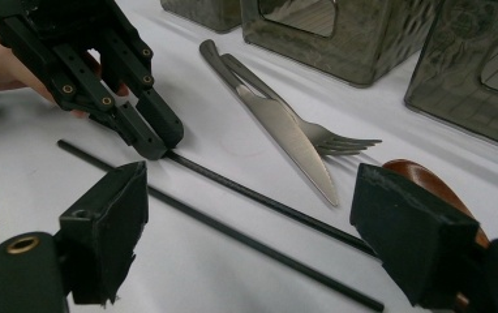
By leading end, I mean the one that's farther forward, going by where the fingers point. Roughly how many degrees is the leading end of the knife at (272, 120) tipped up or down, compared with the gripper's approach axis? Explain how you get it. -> Ends: upper (199, 45); lower (345, 198)
Axis, lower to upper (right, down, forward): (-0.46, -0.62, 0.63)
Fingers: (-0.10, -0.31, 0.95)
Result: Up by 25 degrees
